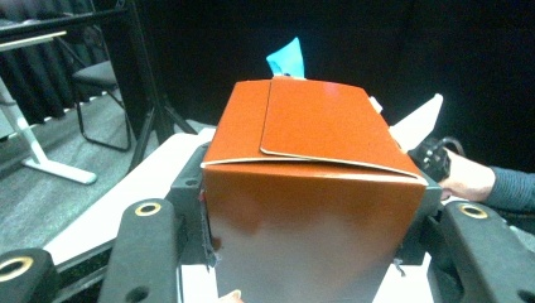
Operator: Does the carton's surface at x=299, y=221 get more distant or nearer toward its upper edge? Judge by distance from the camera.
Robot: Nearer.
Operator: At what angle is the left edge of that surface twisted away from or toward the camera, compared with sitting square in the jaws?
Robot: Away by 2 degrees.
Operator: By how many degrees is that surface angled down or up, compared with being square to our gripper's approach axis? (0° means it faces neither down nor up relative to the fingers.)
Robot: Down by 11 degrees.
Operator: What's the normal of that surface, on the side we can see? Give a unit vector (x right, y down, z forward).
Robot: (-0.03, 0.48, -0.88)
